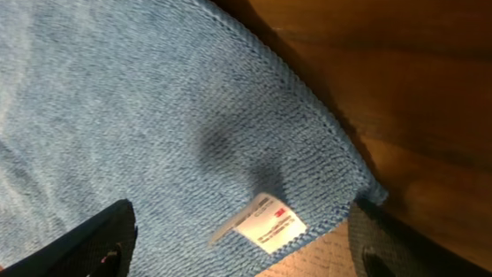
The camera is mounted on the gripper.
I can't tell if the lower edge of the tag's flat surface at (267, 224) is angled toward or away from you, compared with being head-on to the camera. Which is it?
away from me
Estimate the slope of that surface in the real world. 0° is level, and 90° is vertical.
2°
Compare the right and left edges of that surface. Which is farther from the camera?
the left edge
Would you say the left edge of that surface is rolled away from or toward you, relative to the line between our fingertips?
away from me
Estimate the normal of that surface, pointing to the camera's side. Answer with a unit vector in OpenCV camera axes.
(-0.41, 0.30, -0.86)
